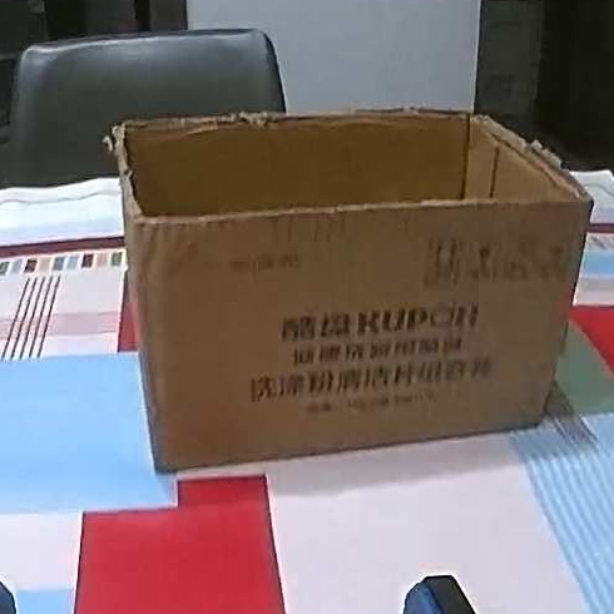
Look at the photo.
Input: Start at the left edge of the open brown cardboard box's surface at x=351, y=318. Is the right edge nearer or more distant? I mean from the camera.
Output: More distant
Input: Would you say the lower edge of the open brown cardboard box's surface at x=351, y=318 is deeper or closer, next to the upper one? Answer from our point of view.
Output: Deeper
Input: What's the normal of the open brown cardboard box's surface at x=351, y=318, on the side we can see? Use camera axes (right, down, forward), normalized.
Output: x=0.22, y=0.52, z=-0.82
